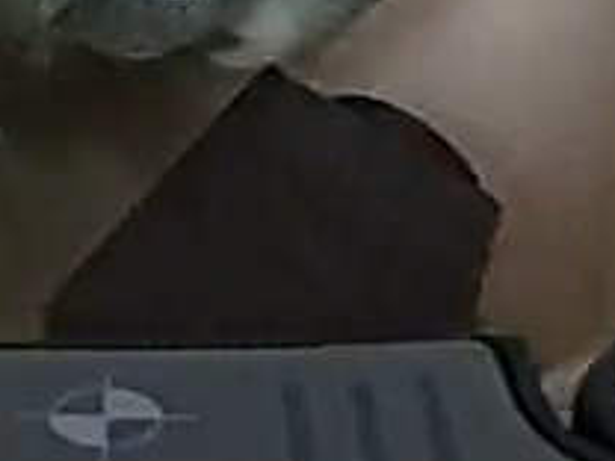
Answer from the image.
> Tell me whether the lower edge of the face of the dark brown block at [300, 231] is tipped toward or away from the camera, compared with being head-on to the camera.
Toward the camera.
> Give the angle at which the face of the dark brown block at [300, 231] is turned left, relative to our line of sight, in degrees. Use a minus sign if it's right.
-7
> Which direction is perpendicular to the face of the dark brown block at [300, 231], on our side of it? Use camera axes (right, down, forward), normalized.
[0.10, -0.49, -0.87]
